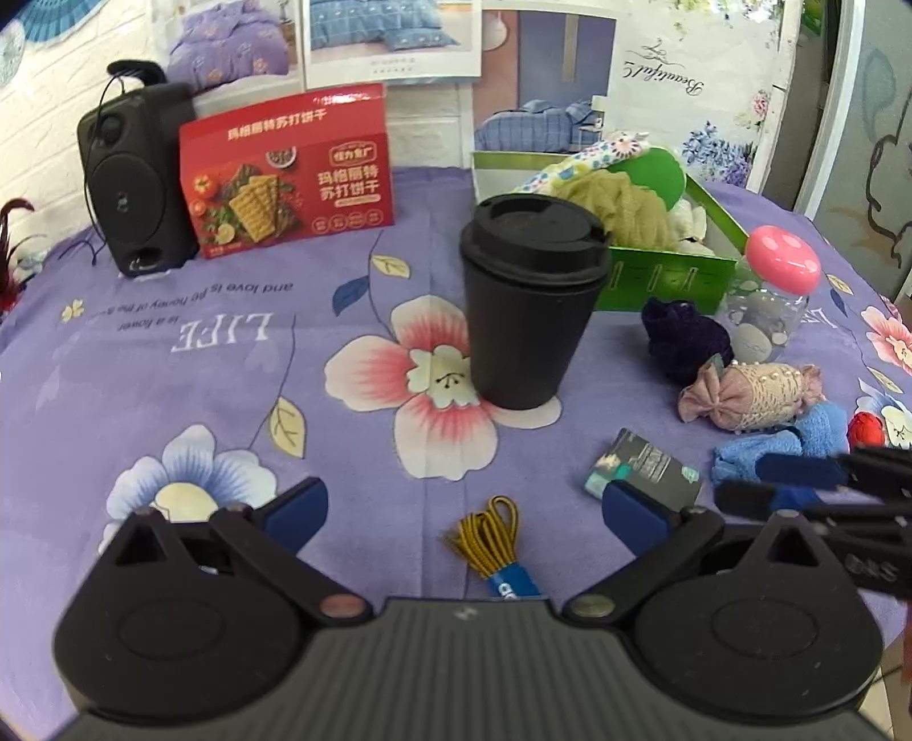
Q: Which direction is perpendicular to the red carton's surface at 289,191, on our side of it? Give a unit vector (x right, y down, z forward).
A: x=0.19, y=0.68, z=-0.71
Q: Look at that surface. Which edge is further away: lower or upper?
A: Lower
